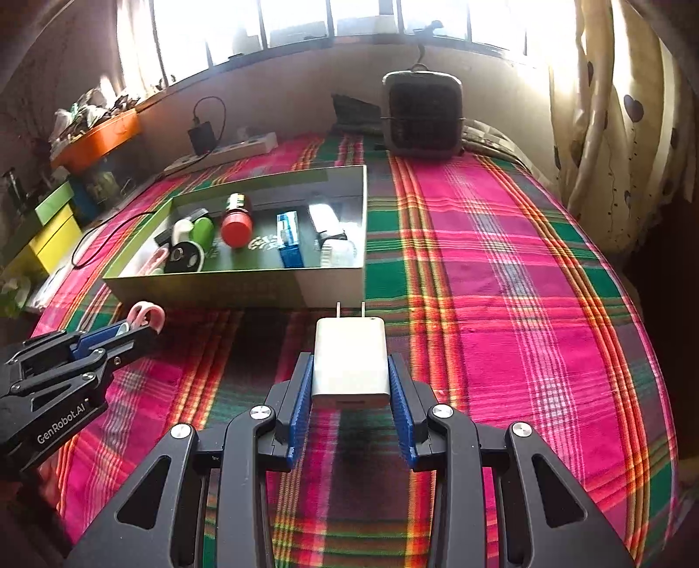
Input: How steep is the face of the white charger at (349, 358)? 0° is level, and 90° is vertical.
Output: 3 degrees
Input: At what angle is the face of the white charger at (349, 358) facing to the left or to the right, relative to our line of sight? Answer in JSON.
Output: {"direction": "left", "degrees": 2}
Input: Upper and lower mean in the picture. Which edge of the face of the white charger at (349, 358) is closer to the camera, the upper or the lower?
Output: lower
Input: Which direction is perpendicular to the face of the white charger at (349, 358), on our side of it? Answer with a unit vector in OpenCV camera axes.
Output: [-0.04, -0.71, -0.71]
